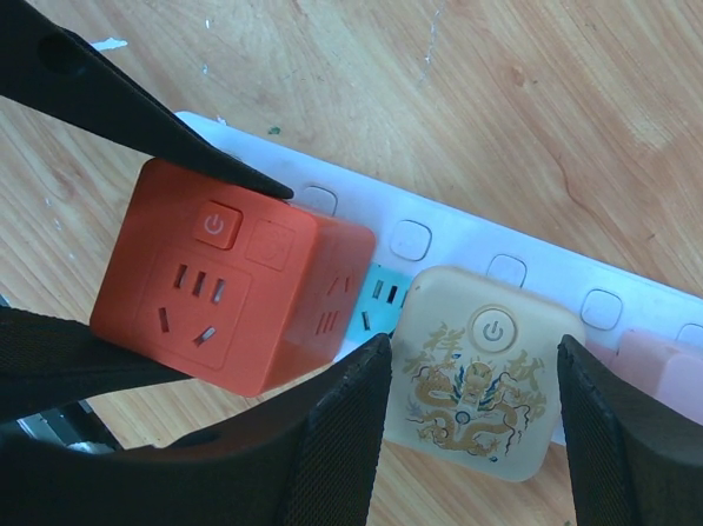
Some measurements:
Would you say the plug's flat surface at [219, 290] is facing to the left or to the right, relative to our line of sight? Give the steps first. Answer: Normal (right, down, forward): (-0.34, -0.02, -0.94)
Result: left
